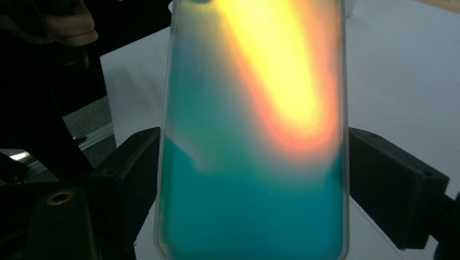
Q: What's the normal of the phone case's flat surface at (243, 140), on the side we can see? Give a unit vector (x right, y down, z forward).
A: [0.02, -0.10, -0.99]
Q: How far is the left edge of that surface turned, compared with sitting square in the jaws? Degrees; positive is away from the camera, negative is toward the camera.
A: 0
